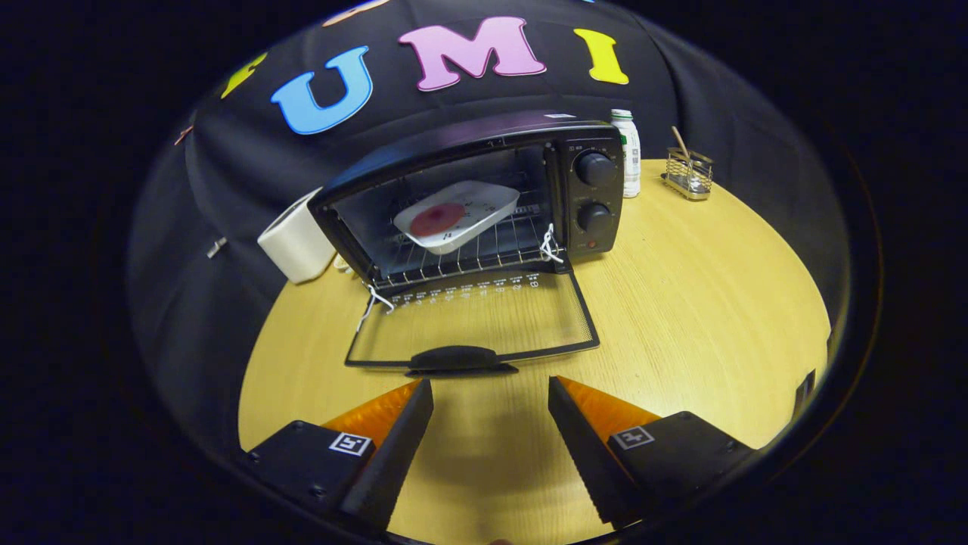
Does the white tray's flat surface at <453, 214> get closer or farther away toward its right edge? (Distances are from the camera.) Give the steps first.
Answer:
Normal (right, down, forward): [-0.23, -0.62, -0.75]
Result: Closer
